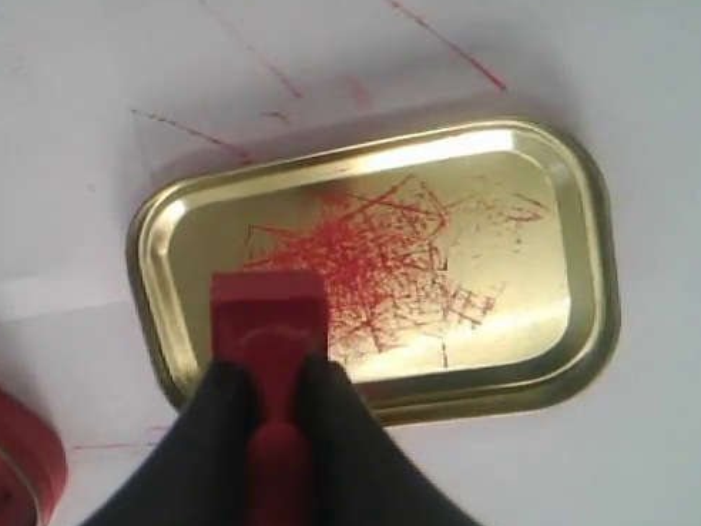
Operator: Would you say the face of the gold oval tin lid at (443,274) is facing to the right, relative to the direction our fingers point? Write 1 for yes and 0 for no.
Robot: 0
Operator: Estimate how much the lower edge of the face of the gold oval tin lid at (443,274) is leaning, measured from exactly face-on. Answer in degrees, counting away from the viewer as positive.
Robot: 20
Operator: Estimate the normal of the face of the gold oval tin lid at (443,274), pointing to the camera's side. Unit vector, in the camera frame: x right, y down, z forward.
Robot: (-0.06, 0.33, -0.94)
